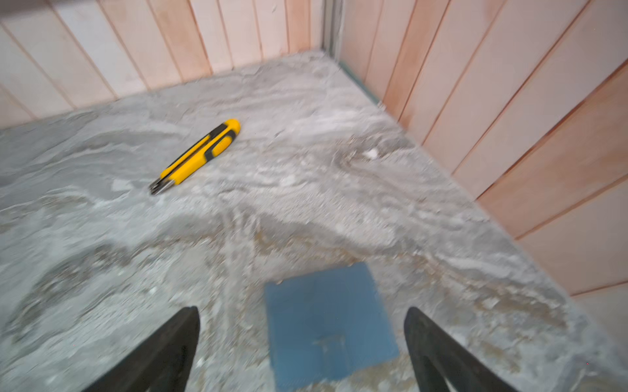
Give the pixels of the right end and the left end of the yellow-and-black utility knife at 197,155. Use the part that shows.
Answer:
239,122 and 150,193
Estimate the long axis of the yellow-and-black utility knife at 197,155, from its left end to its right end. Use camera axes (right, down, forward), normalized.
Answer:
x=0.61, y=-0.68, z=0.41
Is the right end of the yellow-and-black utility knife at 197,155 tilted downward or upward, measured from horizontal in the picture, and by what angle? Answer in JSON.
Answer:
{"direction": "up", "degrees": 39}
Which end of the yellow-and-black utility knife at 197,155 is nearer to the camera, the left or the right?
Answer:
Left
